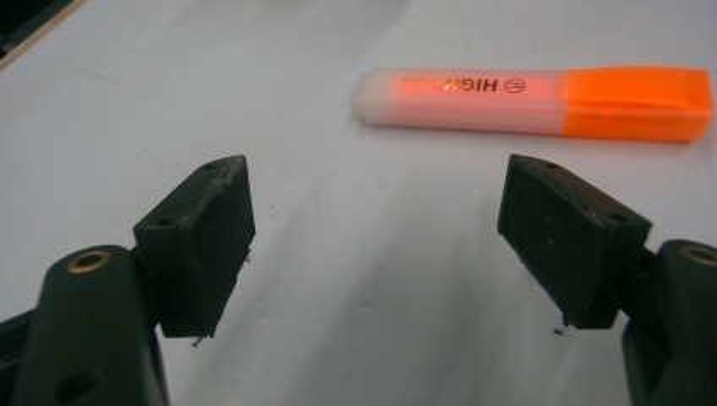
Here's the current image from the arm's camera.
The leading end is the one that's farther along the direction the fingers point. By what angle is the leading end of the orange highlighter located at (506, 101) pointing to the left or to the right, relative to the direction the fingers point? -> to the left by 68°
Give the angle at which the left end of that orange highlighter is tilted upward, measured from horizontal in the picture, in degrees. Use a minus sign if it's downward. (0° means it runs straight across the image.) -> 2
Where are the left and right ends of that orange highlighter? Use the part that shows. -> (352, 97) and (714, 106)
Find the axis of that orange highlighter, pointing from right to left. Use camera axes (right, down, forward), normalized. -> [-0.93, -0.12, 0.35]
